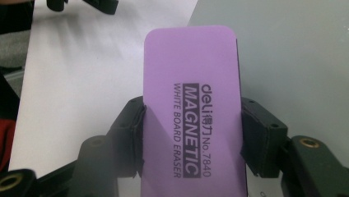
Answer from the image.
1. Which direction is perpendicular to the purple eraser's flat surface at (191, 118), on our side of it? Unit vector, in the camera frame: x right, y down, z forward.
x=-0.09, y=-0.15, z=-0.99
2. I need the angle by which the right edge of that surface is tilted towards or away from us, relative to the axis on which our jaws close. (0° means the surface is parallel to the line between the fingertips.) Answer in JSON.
{"direction": "towards", "degrees": 6}
